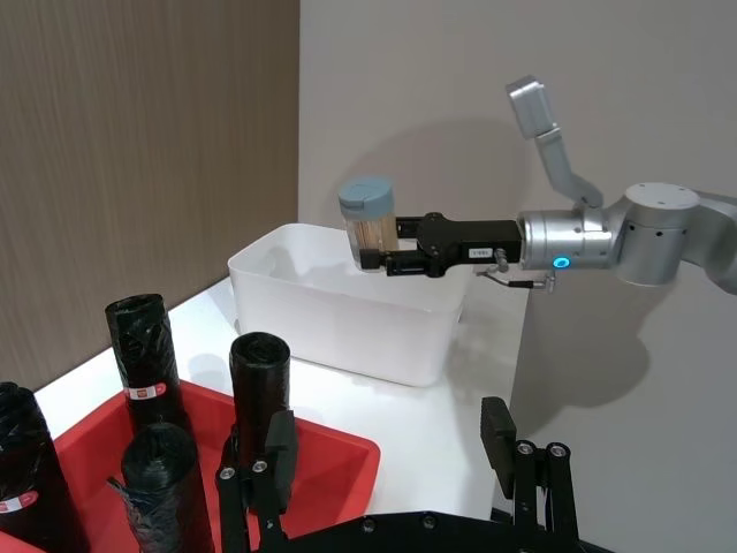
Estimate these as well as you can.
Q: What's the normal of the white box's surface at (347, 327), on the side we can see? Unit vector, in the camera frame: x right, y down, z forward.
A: (-0.31, 0.45, -0.84)
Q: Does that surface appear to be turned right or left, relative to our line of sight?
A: Left
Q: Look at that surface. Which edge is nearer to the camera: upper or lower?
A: The upper edge
